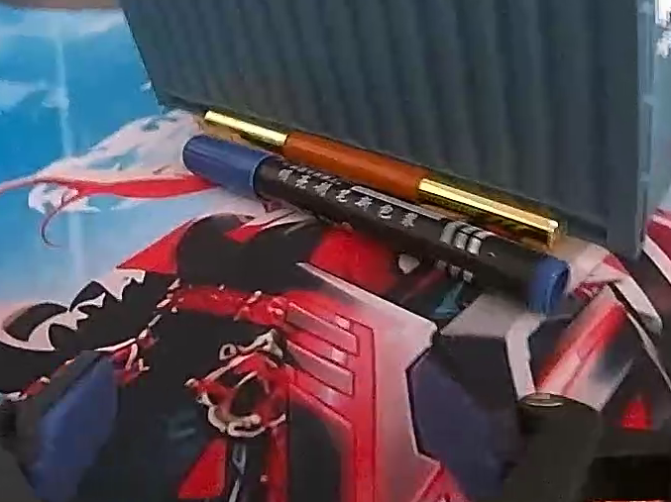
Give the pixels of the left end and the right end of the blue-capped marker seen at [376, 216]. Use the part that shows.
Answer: [184, 146] and [566, 288]
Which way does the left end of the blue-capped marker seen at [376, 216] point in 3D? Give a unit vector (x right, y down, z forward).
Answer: [-0.77, -0.32, 0.56]
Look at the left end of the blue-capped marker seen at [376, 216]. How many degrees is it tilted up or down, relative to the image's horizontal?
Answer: 20 degrees up
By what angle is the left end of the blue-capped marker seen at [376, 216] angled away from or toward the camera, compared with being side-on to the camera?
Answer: 35 degrees away
